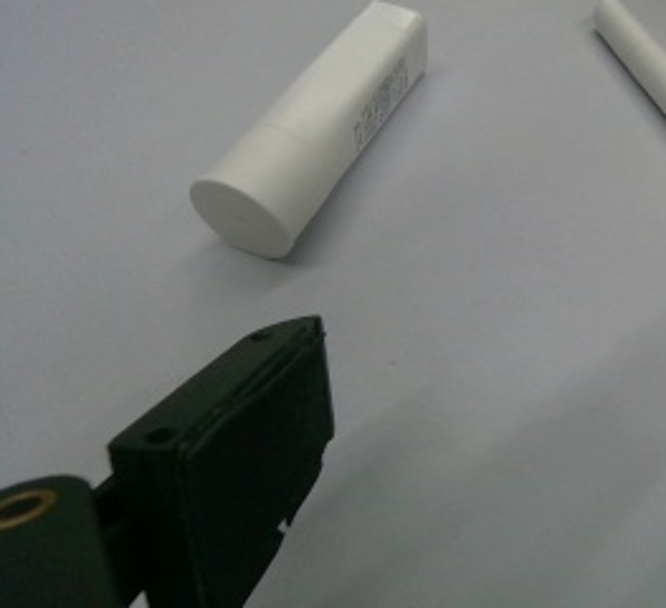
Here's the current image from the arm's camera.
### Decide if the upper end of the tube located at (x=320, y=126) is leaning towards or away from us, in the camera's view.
Away from us.

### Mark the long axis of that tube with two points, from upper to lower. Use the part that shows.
(x=418, y=13) and (x=224, y=240)

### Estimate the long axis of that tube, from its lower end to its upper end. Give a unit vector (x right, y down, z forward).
[0.47, -0.77, 0.43]

